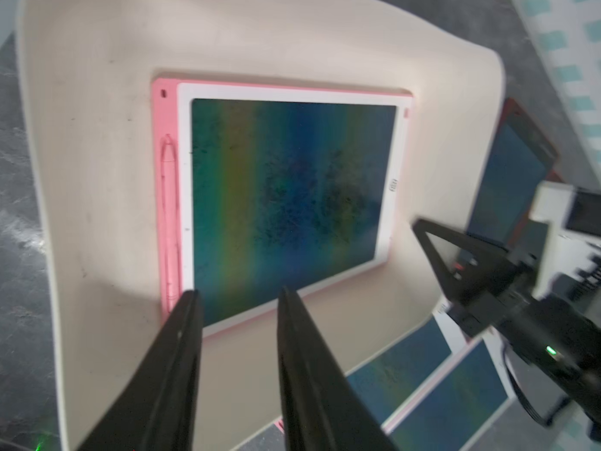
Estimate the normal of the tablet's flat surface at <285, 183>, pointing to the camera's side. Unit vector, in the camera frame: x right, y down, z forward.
x=0.66, y=0.36, z=-0.66
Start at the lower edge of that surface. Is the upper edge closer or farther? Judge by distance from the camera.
closer
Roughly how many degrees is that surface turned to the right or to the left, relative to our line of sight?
right by 41 degrees
